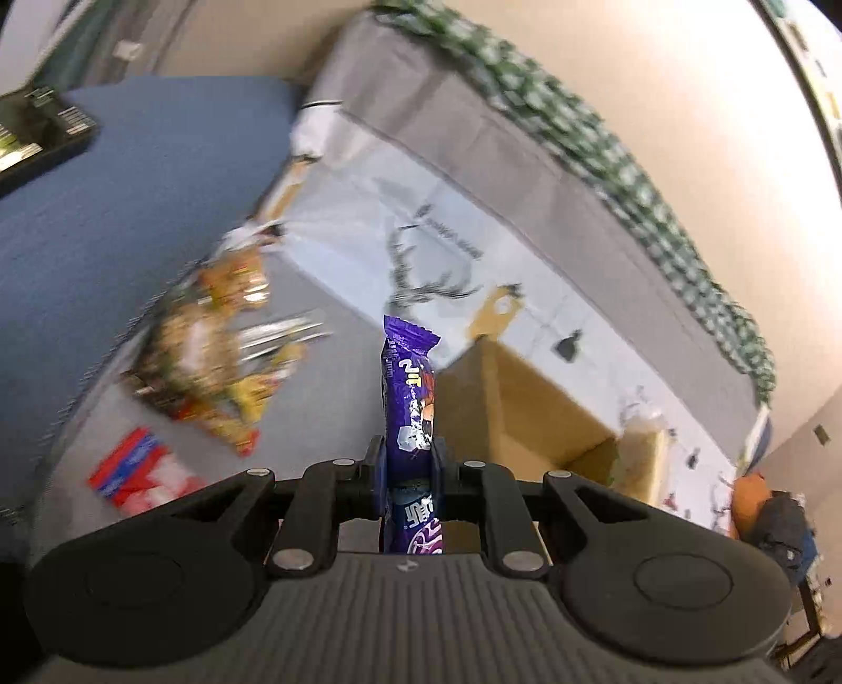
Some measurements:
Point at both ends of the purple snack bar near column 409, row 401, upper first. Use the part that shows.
column 408, row 315 and column 410, row 487

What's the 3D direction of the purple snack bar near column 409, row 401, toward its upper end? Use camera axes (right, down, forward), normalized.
(-0.03, -0.84, 0.54)

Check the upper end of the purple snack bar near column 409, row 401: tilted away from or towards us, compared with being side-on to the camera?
away from us

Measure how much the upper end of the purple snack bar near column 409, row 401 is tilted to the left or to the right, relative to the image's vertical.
1° to the left

